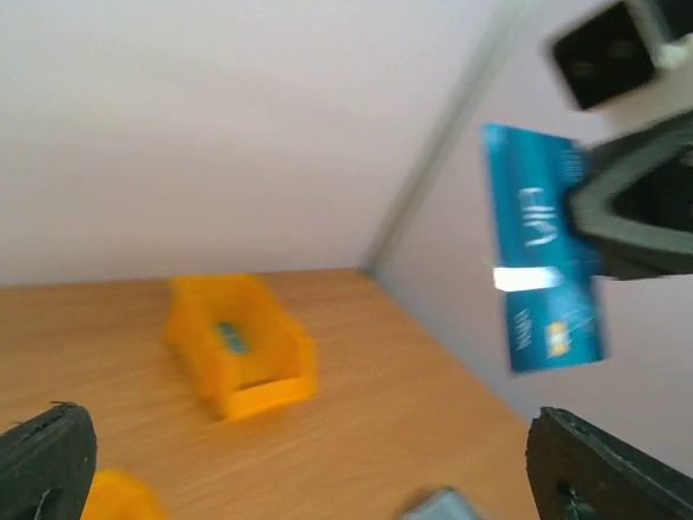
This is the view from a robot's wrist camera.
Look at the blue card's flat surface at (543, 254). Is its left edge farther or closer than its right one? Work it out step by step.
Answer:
Normal (right, down, forward): x=0.42, y=-0.16, z=-0.89
Result: Closer
